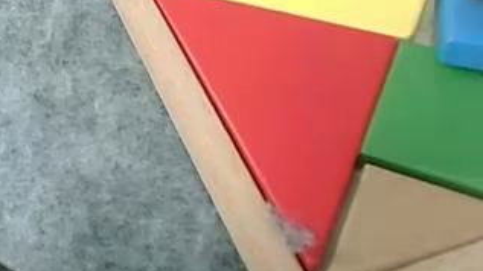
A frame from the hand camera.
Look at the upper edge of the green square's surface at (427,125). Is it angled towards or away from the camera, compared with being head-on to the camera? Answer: Away.
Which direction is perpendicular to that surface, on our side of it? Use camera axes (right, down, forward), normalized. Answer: (0.02, -0.46, -0.89)
